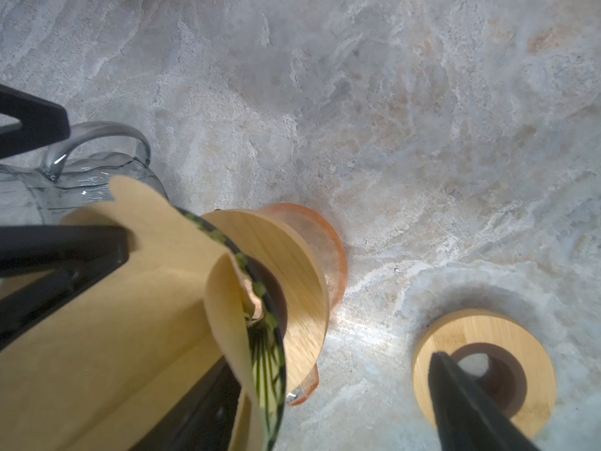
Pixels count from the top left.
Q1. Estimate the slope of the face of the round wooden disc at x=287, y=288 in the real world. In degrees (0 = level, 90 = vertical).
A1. 0°

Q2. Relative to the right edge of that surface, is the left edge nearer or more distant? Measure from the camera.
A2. More distant

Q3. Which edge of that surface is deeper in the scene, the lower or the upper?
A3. Lower

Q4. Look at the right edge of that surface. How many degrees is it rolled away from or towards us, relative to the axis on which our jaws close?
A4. Towards by 9°

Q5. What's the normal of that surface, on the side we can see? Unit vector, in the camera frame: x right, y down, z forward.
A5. (-0.28, 0.11, -0.95)

